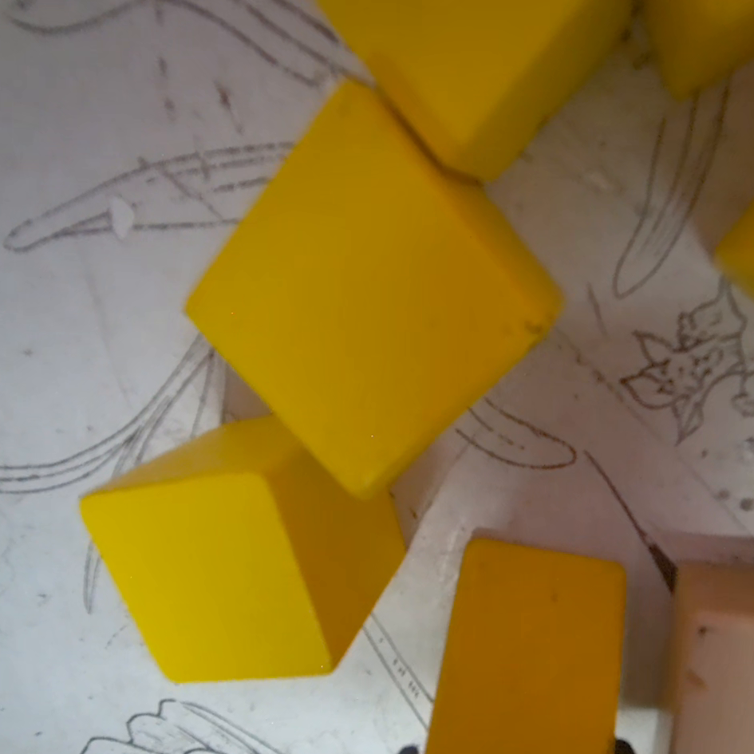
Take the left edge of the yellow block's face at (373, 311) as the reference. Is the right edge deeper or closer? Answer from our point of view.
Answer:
Closer.
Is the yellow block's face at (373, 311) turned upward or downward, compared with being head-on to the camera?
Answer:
Down.
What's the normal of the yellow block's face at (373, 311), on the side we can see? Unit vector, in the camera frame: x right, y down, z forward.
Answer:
x=-0.38, y=0.23, z=-0.89
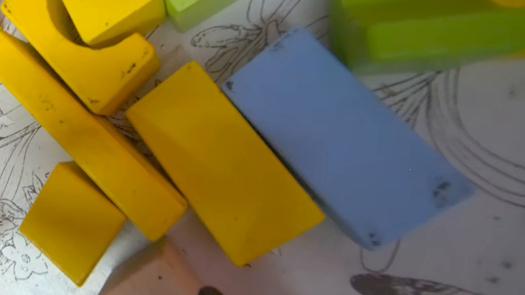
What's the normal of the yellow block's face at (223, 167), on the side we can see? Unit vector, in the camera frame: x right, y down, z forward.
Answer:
x=0.18, y=0.01, z=-0.98
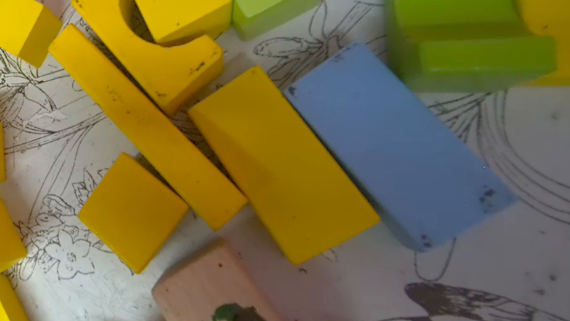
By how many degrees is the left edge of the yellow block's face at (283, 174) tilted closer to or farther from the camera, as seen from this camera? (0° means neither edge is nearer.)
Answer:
8° closer.
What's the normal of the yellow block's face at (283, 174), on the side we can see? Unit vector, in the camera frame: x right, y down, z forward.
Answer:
x=0.14, y=-0.07, z=-0.99
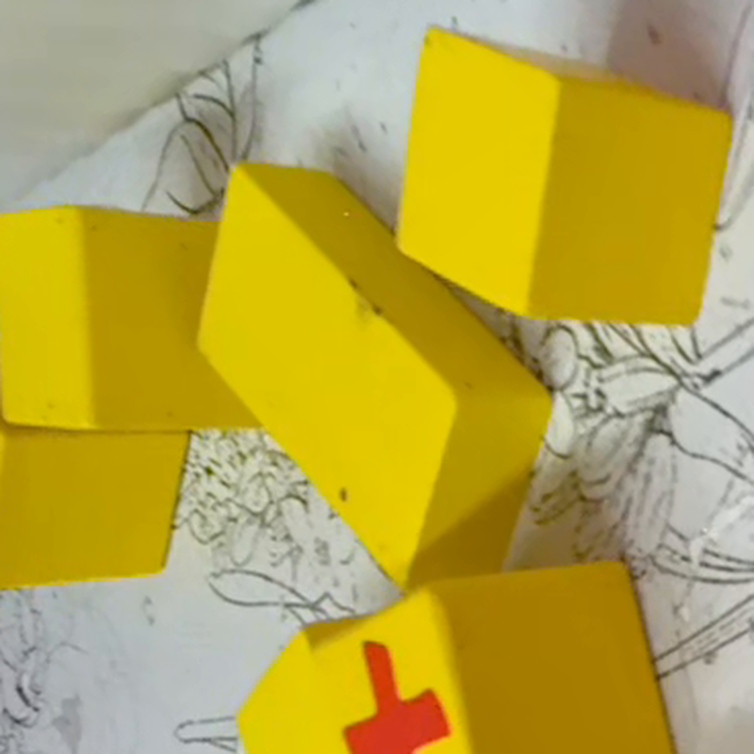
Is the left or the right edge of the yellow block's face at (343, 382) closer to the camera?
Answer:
Right.
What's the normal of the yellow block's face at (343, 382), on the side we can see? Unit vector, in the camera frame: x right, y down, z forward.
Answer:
x=-0.85, y=0.02, z=-0.53
